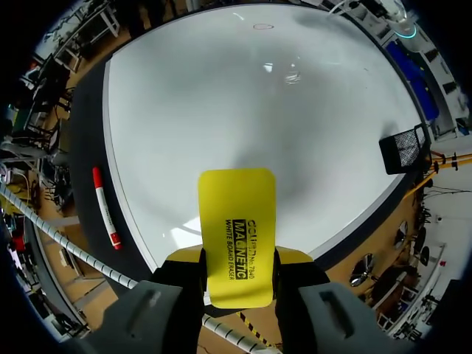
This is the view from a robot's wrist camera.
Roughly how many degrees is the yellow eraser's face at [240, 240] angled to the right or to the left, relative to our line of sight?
0 degrees
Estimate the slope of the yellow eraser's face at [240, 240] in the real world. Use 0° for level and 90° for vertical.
2 degrees
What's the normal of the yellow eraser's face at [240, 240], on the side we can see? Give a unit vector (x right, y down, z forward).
[-0.02, -0.07, -1.00]
